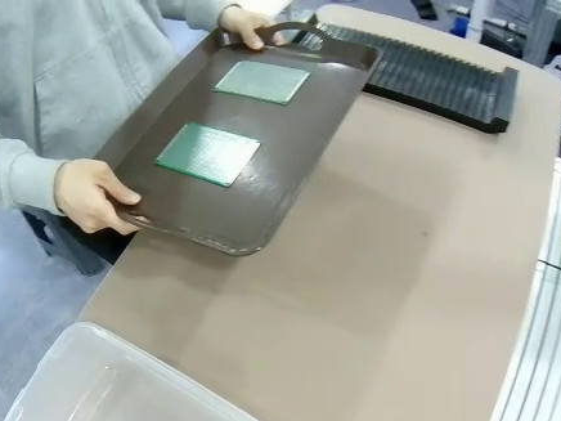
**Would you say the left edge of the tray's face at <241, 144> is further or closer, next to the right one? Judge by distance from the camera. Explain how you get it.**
Normal (right, down, forward): (-0.13, -0.60, -0.79)
Result: further

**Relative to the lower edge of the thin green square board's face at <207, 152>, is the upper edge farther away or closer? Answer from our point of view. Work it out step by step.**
Normal (right, down, forward): (-0.13, -0.60, -0.79)
Result: farther away

